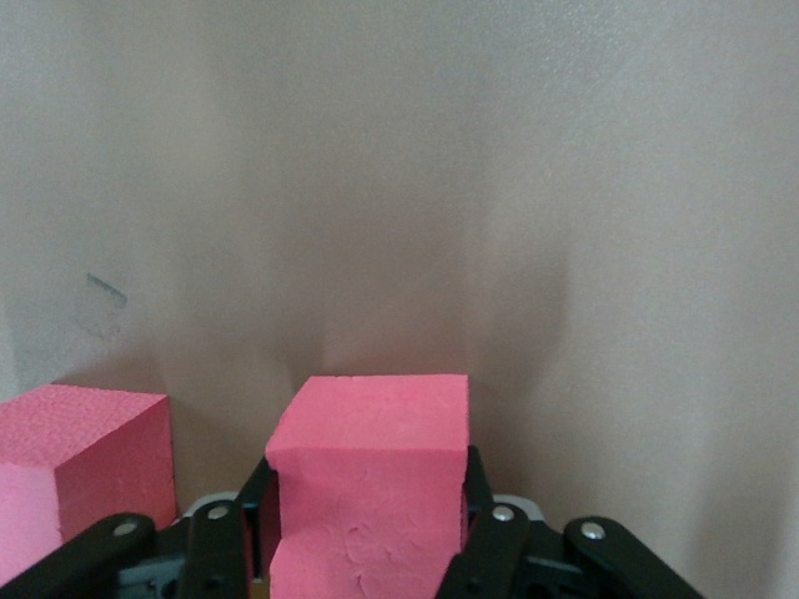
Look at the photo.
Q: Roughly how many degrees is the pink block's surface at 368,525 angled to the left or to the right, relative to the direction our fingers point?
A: 4 degrees left
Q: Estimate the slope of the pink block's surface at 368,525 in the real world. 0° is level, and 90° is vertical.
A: 5 degrees
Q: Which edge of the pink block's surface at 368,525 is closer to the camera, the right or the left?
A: right
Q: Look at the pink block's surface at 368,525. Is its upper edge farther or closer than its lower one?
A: closer
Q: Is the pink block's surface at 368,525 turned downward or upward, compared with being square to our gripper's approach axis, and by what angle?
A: 6 degrees down
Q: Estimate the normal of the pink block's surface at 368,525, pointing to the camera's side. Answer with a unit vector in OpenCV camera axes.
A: [-0.08, 0.19, -0.98]
